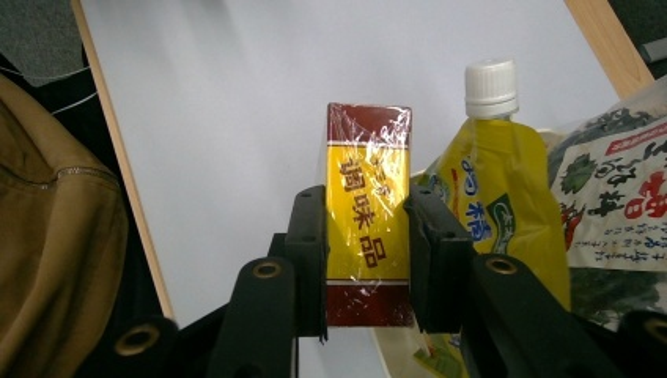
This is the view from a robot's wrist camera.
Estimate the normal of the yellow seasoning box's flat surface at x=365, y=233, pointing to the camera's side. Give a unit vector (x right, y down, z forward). (0.03, -0.07, -1.00)
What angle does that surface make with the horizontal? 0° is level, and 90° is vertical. 8 deg
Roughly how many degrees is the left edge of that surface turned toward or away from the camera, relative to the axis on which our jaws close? toward by 1 deg
